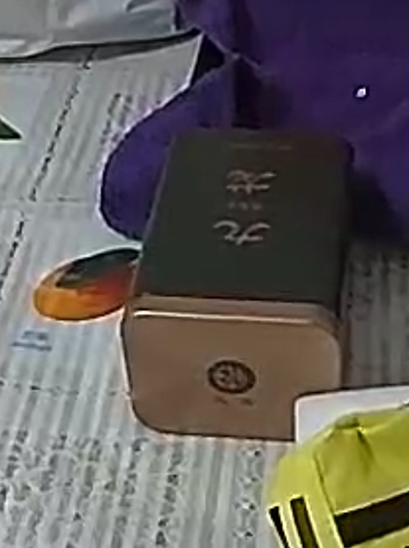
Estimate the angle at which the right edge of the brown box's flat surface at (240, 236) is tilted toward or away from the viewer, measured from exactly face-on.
5° toward
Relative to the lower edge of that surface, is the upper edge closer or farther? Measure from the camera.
farther
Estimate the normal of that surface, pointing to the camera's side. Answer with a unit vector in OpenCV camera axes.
[-0.07, -0.75, -0.65]
